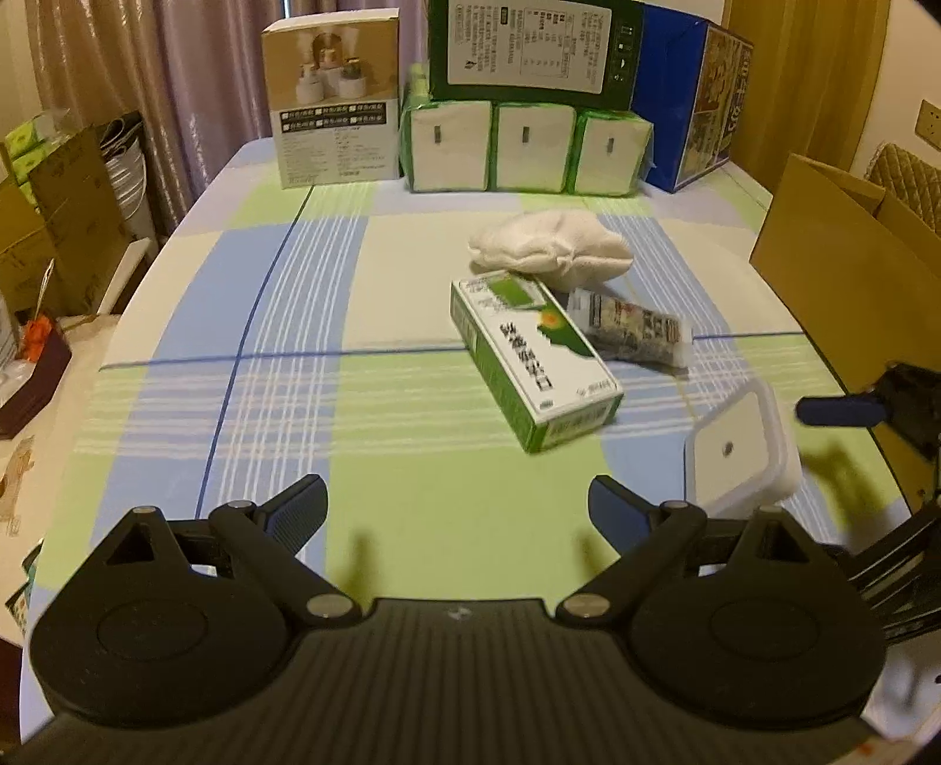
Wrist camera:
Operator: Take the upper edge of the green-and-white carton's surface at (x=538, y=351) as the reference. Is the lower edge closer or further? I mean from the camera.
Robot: closer
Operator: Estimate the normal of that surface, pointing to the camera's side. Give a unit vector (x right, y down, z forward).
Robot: x=0.04, y=-0.62, z=-0.78
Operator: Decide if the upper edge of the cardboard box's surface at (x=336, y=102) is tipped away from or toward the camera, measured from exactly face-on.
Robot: toward the camera
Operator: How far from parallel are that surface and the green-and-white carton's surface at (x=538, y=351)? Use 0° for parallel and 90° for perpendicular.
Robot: 88 degrees
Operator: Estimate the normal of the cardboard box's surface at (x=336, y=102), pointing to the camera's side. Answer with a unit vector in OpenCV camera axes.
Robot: x=0.12, y=0.76, z=-0.64
